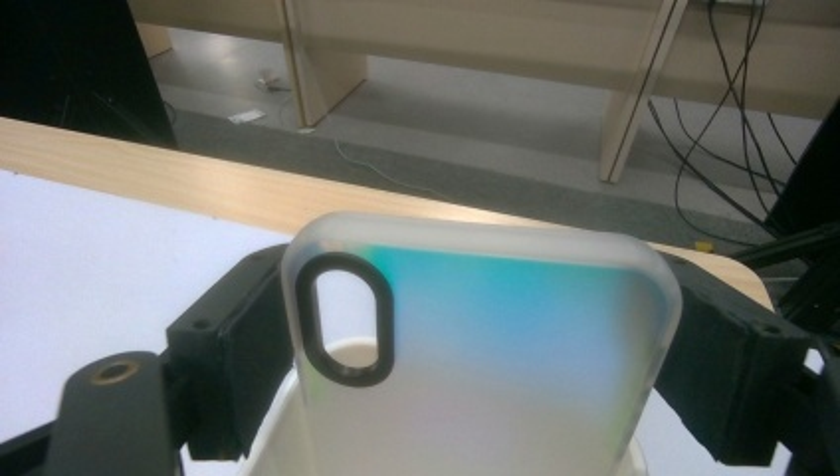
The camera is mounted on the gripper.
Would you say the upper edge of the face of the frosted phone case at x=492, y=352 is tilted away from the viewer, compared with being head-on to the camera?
No.
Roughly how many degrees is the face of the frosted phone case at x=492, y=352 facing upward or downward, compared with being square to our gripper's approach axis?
Down by 8 deg.
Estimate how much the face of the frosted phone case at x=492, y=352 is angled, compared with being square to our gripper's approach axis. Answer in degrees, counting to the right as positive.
-5
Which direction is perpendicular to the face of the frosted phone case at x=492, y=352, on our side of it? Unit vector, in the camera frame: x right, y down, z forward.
x=-0.09, y=0.44, z=-0.90
